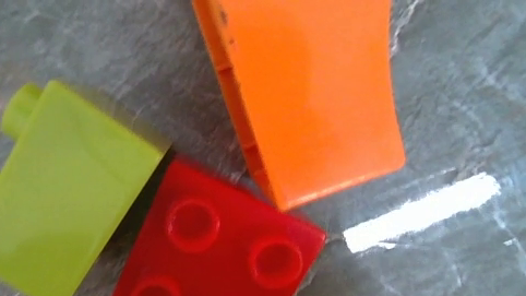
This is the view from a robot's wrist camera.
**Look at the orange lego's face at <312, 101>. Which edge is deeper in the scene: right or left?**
Right

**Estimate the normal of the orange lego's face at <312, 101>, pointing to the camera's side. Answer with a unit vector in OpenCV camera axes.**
[0.15, 0.08, -0.99]

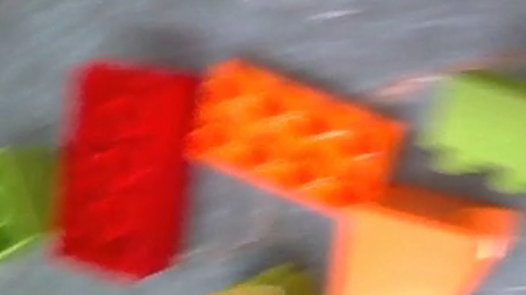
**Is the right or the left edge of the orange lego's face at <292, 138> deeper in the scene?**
Left

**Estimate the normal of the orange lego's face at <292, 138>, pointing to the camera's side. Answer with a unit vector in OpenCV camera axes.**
[-0.56, 0.06, -0.83]

